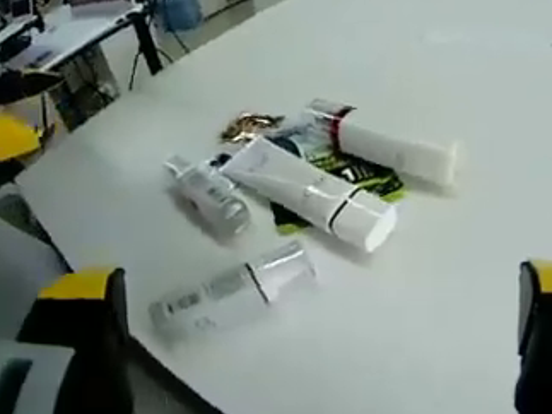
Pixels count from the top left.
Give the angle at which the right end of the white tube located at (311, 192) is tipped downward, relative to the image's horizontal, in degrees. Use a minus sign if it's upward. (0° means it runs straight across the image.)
28
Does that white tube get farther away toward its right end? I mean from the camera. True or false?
False.
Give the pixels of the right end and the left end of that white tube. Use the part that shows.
(391, 233) and (232, 148)
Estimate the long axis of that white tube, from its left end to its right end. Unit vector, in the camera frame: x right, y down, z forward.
(0.60, 0.40, -0.69)
